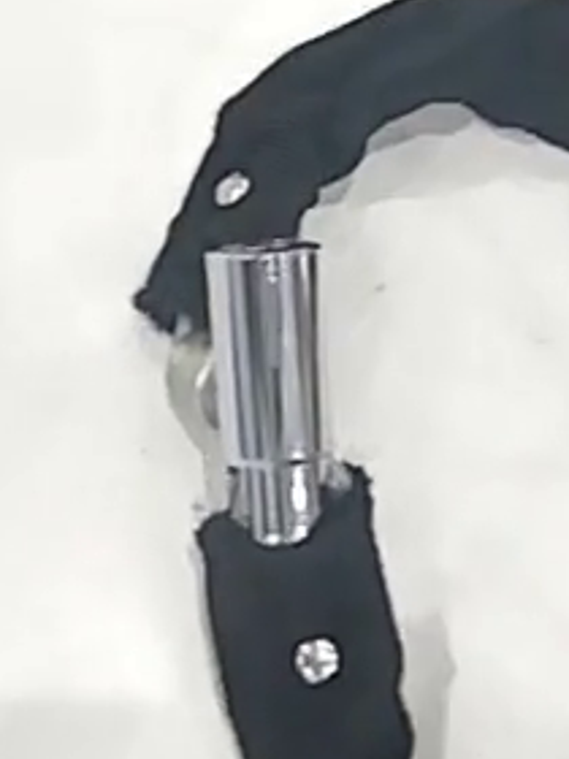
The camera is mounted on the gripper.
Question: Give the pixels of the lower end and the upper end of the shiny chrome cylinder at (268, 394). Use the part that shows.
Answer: (284, 544) and (252, 244)

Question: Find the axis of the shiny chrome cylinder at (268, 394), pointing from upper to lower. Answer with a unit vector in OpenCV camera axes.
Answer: (0.10, 0.98, 0.15)

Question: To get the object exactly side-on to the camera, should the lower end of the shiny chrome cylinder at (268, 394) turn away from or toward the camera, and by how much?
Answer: Turn it 9 deg toward the camera

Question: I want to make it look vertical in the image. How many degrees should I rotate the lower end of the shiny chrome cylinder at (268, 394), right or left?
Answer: Turn it 6 deg left

